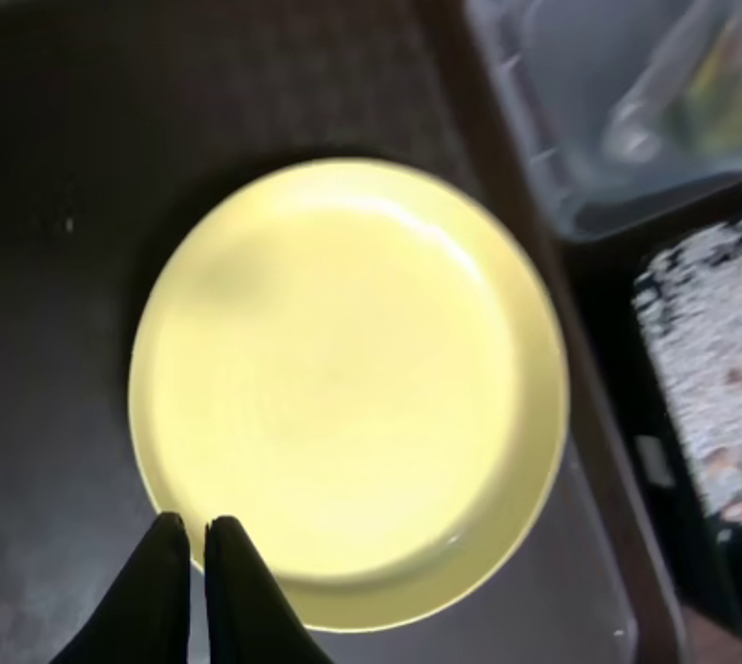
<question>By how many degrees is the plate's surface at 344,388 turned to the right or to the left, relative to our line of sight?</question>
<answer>To the right by 24°.</answer>
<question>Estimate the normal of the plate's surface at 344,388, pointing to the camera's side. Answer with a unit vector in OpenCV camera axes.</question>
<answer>x=0.45, y=-0.05, z=-0.89</answer>
